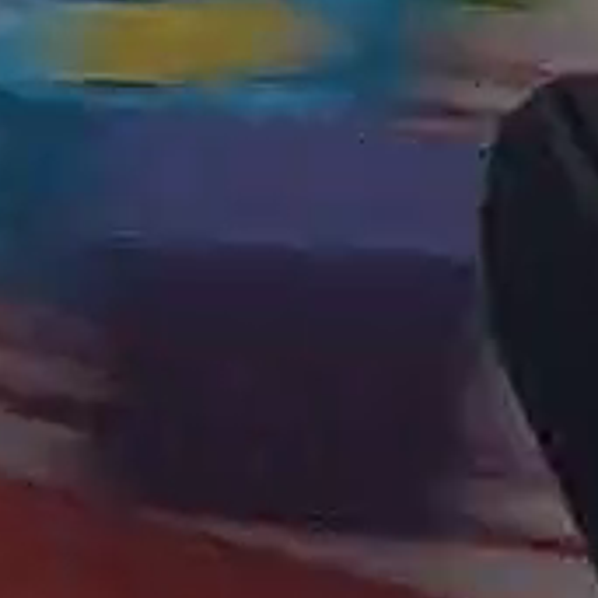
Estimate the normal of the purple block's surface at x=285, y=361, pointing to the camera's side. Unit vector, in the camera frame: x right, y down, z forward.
(-0.17, 0.69, -0.70)
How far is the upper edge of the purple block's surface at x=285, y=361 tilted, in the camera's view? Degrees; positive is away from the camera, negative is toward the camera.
-46
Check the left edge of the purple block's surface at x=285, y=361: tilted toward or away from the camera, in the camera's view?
away
